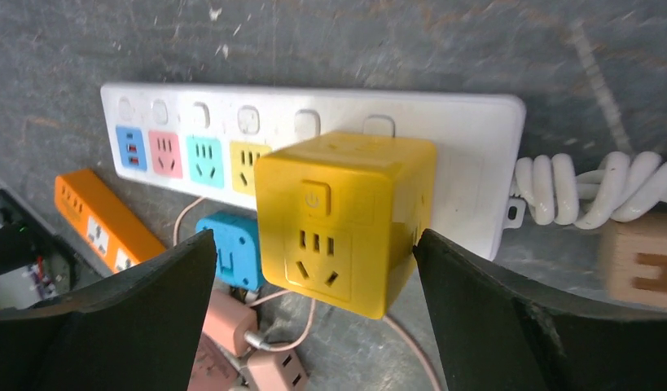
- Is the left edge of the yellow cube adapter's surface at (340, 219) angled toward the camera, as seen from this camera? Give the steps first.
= Normal (right, down, forward): [-0.44, 0.24, -0.87]
Result: no
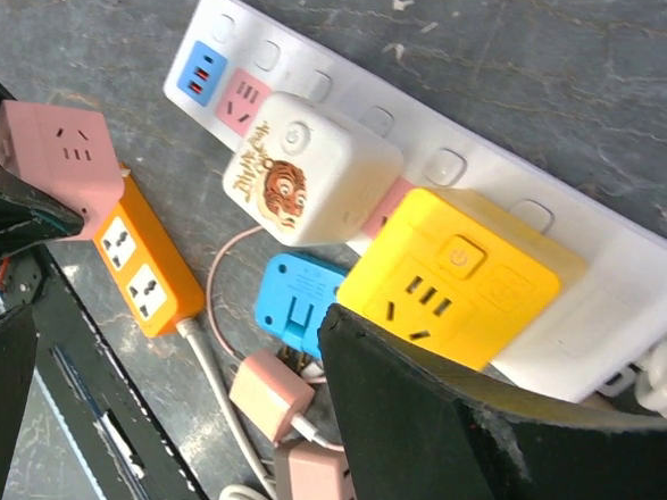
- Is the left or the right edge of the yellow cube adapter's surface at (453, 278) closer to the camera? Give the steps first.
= Normal (right, down, forward): [-0.47, 0.07, -0.88]
Result: right
